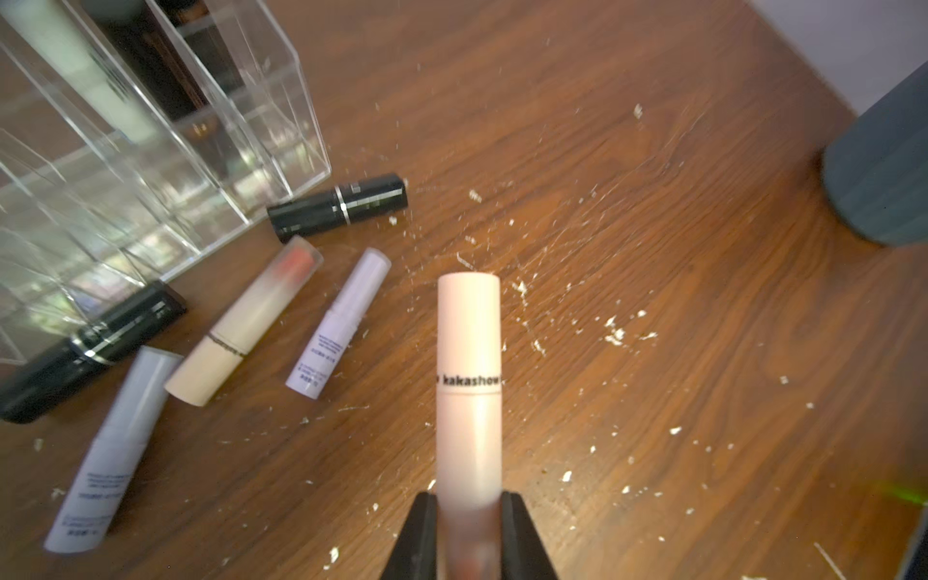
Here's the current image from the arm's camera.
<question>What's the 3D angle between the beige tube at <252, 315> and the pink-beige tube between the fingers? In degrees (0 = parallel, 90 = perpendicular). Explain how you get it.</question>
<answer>Ends: upper <312, 245>; lower <182, 400>
Axis, lower to upper (right, down, forward): [0.51, -0.77, 0.37]
Other ends: upper <468, 272>; lower <467, 579>
Other axis, lower to upper: [0.00, -0.99, 0.14]
Result: 35°.</answer>
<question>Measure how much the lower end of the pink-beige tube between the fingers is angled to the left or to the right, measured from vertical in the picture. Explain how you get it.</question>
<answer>Ends: lower <467, 579>; upper <468, 272>
Result: 0°.</answer>
